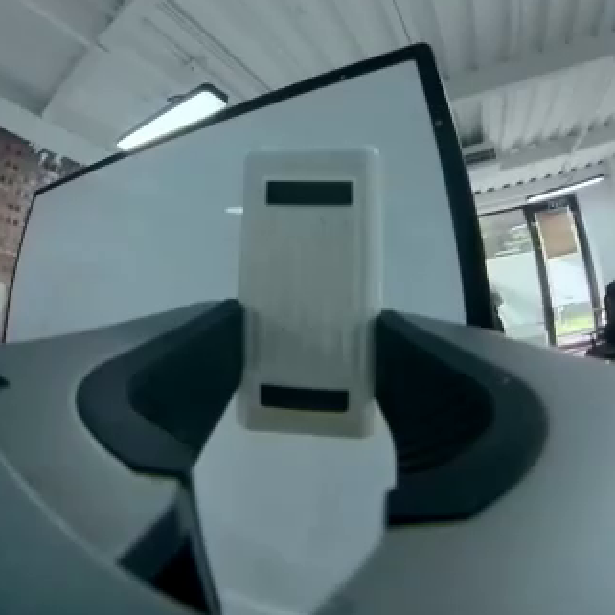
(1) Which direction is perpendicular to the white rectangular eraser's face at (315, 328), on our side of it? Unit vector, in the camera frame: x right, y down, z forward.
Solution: x=-0.14, y=0.32, z=-0.94
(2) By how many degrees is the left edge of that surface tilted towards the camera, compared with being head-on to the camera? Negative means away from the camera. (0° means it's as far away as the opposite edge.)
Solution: -7
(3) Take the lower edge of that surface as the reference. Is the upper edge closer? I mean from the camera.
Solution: yes
